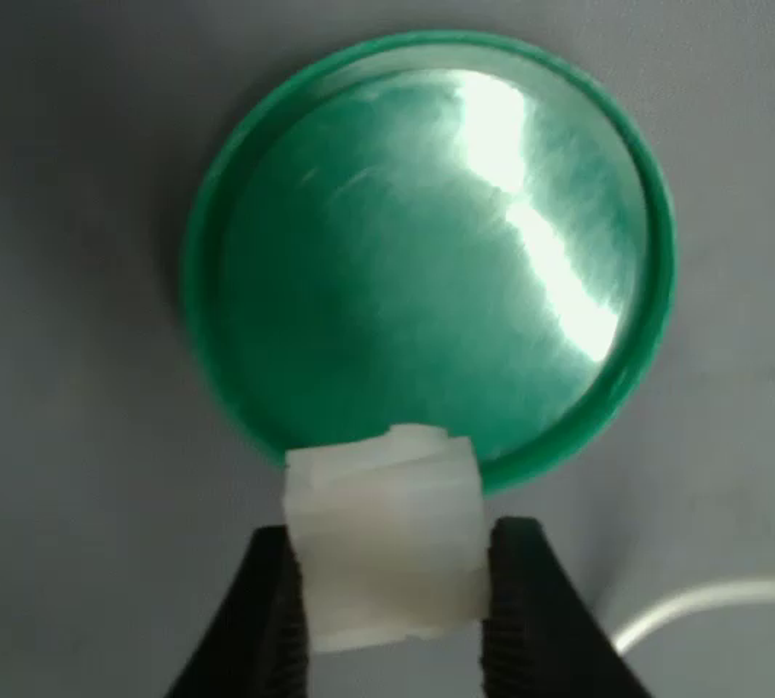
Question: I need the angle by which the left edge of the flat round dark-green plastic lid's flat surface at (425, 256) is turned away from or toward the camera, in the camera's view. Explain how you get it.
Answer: Normal (right, down, forward): x=0.09, y=0.40, z=-0.91
Result: toward the camera by 8 degrees

